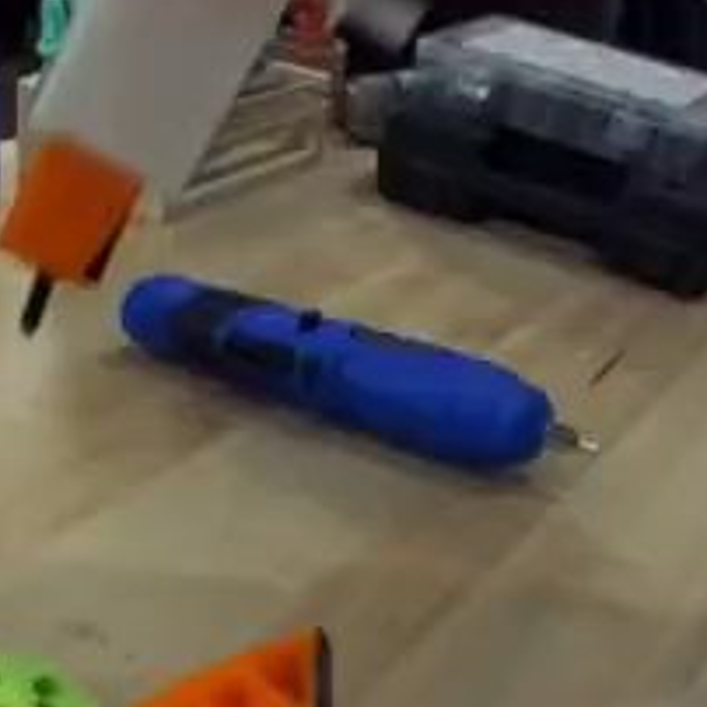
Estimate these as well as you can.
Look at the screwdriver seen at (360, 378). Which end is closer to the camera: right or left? Right.
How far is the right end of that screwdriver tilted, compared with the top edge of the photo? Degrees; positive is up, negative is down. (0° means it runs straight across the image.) -18
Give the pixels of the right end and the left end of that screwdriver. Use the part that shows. (594, 456) and (124, 300)
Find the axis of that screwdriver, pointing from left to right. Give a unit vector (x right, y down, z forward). x=0.90, y=0.29, z=-0.31
